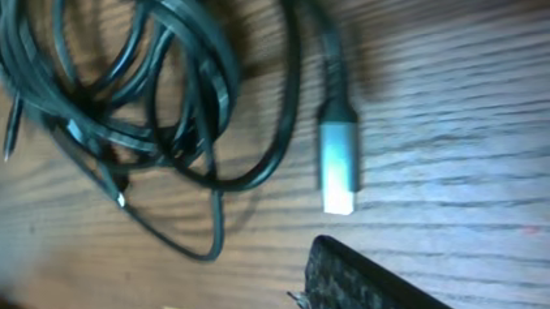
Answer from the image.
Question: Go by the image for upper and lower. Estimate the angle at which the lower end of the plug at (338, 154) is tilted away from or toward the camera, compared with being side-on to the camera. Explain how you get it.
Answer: Ends: lower (340, 214); upper (336, 97)
Axis, upper to lower (right, down, forward): x=0.05, y=0.89, z=0.45
Result: 28° away from the camera.

